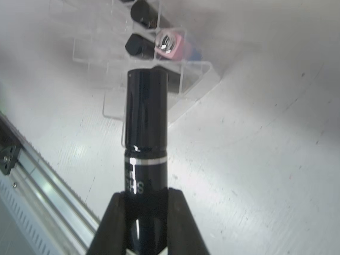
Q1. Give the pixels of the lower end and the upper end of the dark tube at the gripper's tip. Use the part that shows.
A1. (147, 254) and (144, 69)

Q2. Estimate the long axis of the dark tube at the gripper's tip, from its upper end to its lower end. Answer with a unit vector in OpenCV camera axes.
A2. (0.02, 1.00, -0.03)

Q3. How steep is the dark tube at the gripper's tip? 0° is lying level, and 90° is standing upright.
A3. 6 deg

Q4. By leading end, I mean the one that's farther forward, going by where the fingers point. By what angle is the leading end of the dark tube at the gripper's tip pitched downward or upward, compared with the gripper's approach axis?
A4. up by 51 deg

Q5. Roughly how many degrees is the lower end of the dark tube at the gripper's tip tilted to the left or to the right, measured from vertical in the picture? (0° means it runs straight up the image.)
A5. right by 1 deg

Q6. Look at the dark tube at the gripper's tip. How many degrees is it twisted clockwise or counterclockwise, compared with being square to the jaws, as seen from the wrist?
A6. 0 deg

